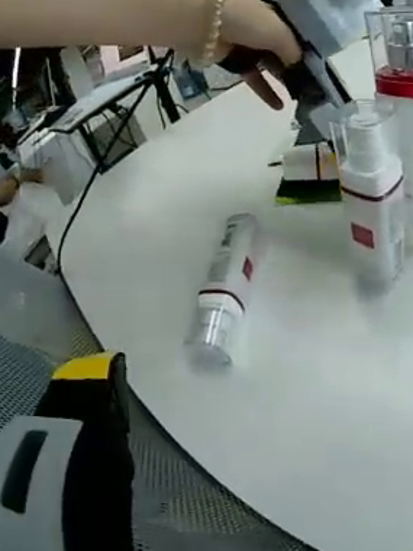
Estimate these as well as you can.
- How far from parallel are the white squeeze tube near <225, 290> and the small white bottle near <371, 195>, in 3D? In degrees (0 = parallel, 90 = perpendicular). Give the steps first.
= Ends: lower <205, 366>; upper <249, 215>
Axis, upper to lower (right, down, forward): x=-0.30, y=0.82, z=-0.49
Other ends: upper <363, 101>; lower <375, 289>
Other axis, lower to upper: x=-0.37, y=-0.68, z=-0.63
Result: 82°
